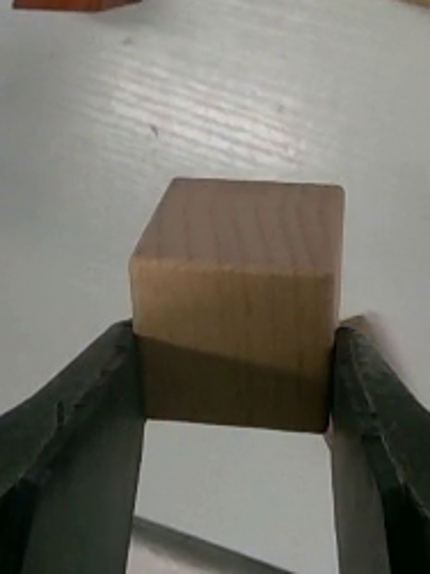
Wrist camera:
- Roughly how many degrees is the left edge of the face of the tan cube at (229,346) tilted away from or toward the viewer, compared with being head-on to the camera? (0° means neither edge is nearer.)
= Away by 12 degrees
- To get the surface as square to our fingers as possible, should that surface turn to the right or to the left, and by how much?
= Turn it right by 8 degrees
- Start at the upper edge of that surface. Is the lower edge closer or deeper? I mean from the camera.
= Deeper
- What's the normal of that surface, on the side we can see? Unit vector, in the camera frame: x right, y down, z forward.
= x=-0.19, y=0.50, z=-0.84
